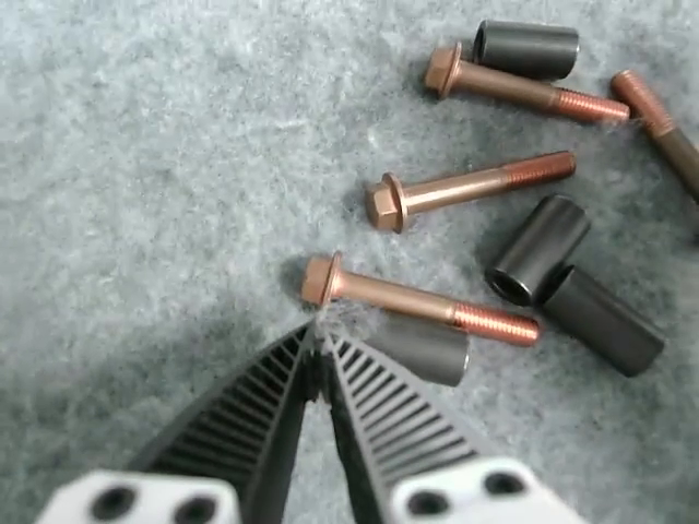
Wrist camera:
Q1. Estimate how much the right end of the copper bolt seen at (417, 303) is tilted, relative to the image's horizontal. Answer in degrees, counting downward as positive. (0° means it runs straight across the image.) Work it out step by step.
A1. Ends: right (538, 336); left (305, 273)
Result: 15

